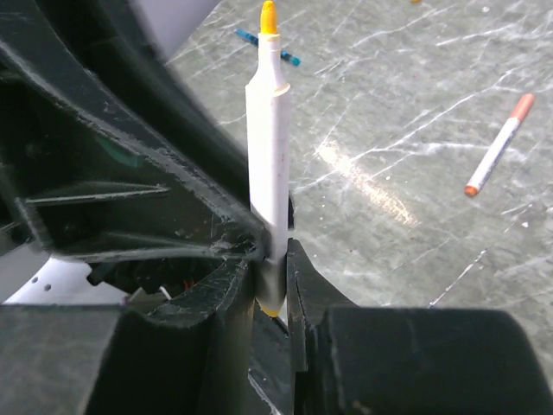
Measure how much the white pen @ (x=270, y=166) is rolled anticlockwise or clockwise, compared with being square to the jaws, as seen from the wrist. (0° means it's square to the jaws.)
1° anticlockwise

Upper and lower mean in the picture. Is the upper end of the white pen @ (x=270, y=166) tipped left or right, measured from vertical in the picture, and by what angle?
3° left

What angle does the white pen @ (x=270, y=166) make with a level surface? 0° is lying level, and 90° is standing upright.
43°

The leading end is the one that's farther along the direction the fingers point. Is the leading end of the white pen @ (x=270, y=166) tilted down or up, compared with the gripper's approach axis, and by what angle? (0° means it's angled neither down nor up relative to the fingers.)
72° up

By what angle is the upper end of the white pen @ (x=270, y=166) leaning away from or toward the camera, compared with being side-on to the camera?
32° toward

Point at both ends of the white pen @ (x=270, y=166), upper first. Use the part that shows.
(x=262, y=1) and (x=277, y=316)

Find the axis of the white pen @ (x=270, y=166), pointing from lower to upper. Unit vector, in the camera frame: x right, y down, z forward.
x=-0.03, y=-0.84, z=-0.54

